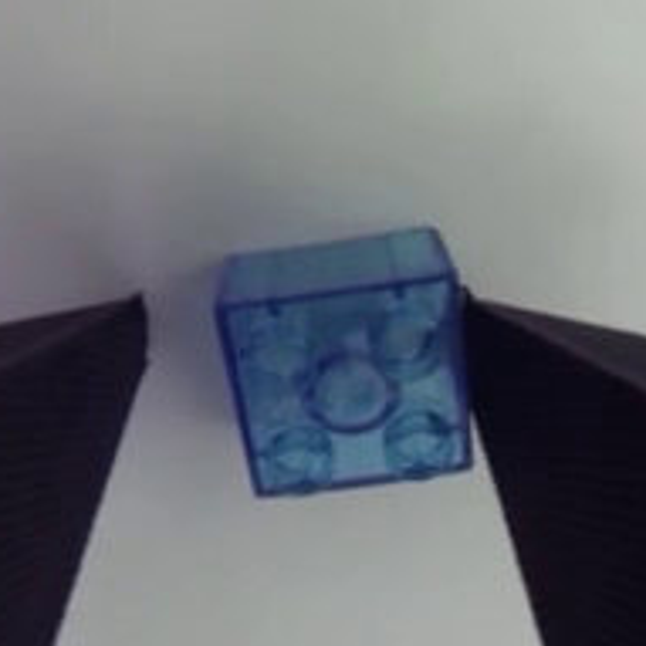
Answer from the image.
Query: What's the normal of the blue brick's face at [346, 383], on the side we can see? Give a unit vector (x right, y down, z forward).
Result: x=0.06, y=0.32, z=-0.94
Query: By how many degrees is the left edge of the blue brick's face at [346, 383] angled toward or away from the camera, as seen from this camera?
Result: 5° toward.
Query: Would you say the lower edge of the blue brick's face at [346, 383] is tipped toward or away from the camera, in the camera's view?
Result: Away.
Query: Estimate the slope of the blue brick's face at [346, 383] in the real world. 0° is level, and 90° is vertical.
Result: 6°.
